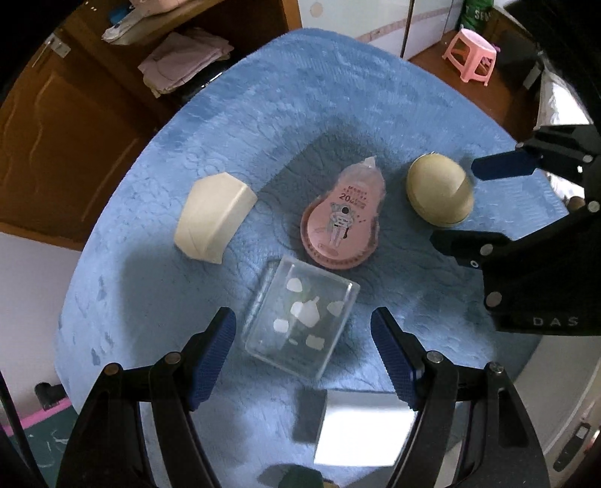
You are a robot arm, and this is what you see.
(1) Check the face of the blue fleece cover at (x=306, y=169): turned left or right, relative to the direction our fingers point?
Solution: left
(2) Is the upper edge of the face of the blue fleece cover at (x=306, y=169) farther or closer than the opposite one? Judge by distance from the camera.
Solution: farther
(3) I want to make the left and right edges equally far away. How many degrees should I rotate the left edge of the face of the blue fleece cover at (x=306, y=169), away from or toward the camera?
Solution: turn it 7° toward the camera
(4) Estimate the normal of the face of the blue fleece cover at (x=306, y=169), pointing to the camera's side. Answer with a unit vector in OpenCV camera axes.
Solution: [-0.13, -0.16, -0.98]
